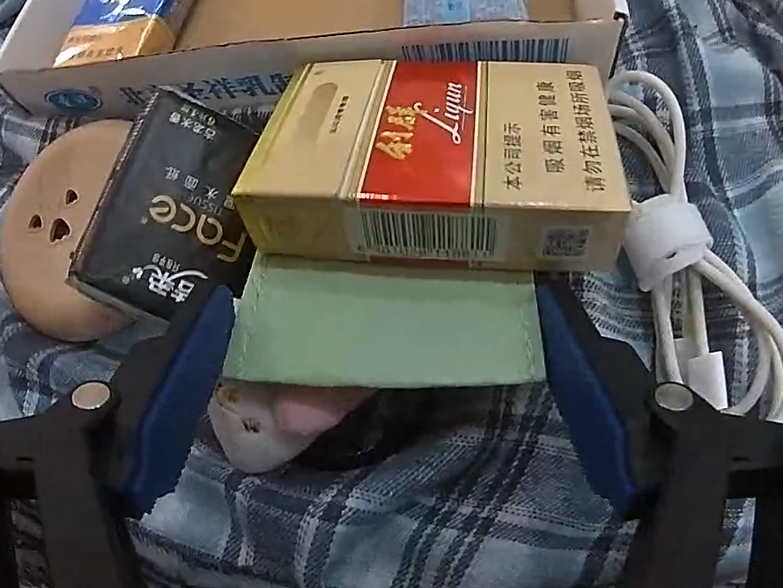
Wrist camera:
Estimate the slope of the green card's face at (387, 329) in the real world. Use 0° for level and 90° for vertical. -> 13 degrees
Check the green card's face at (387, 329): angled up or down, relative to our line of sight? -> Up
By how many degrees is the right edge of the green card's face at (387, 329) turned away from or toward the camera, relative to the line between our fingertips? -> 8 degrees toward the camera
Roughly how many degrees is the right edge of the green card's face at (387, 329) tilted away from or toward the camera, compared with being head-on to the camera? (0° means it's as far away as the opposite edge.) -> 8 degrees toward the camera
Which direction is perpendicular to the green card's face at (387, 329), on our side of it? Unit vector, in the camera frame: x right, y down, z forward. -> x=-0.11, y=-0.50, z=-0.86
